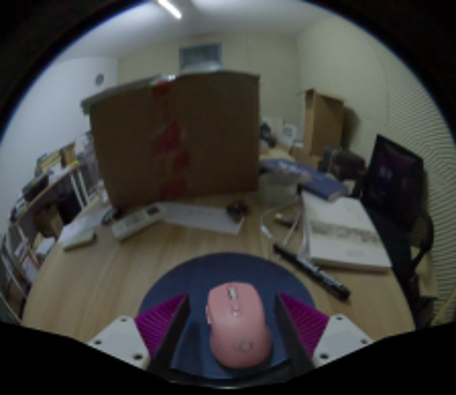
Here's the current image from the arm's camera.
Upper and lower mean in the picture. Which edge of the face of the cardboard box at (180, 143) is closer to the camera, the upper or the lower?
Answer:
upper
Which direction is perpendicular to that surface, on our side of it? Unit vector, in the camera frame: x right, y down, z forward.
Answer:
[0.15, 0.46, -0.88]
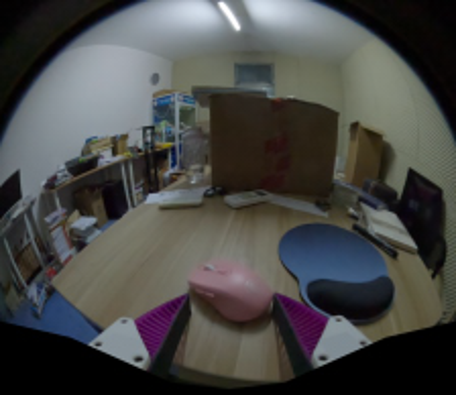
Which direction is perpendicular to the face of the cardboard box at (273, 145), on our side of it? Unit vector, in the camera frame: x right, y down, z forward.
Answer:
[-0.08, 0.35, -0.93]
